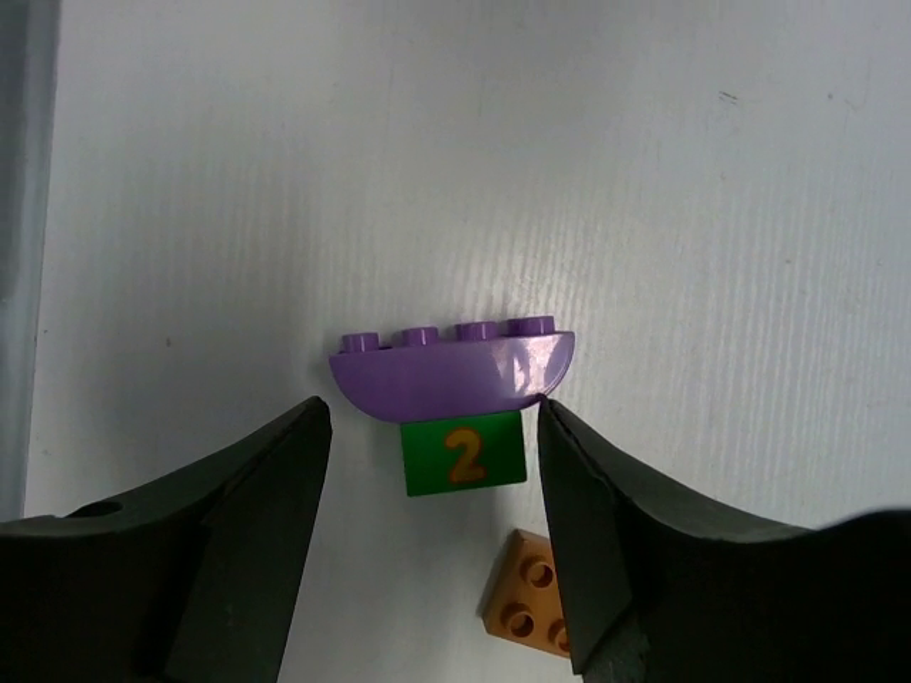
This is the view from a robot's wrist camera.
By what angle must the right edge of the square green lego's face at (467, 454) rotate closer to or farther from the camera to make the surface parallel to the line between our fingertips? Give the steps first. Normal (right, down, forward): (0.04, 0.06, -1.00)
Line between the fingertips: (1.00, 0.01, 0.00)
Result: Turn it closer to the camera by 2 degrees.
